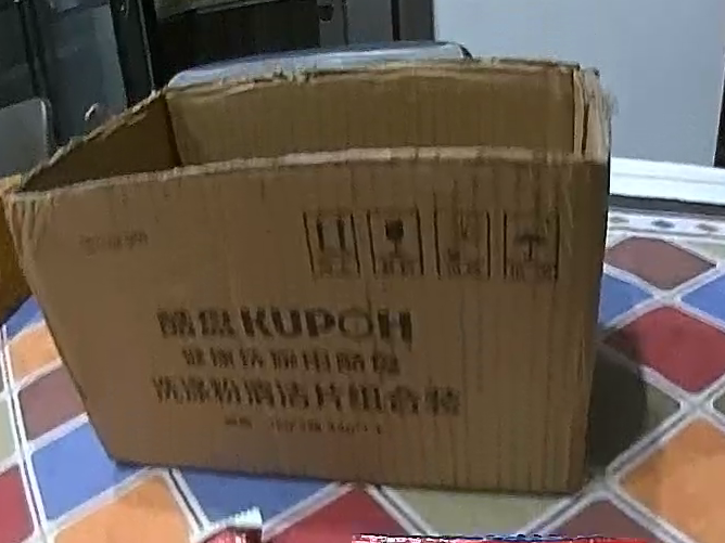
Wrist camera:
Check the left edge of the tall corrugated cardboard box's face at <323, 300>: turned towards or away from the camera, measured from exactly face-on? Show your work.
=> Normal (right, down, forward): (-0.25, 0.51, -0.82)
Result: Away.
